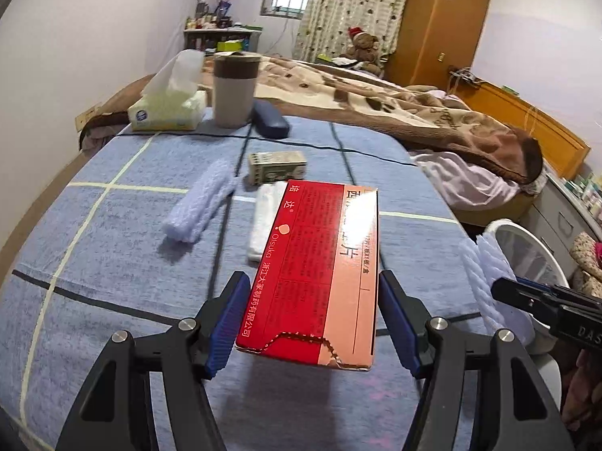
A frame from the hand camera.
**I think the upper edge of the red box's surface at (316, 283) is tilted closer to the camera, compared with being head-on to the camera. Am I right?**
No.

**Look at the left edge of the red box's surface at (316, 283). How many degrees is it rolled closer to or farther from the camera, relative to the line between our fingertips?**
Farther from the camera by 4 degrees.

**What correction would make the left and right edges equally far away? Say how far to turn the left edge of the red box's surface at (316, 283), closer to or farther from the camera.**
Turn it closer to the camera by 3 degrees.

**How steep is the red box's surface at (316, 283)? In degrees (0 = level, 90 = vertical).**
17 degrees.

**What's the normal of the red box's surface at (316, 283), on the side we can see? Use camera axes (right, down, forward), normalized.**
(-0.10, -0.63, -0.77)

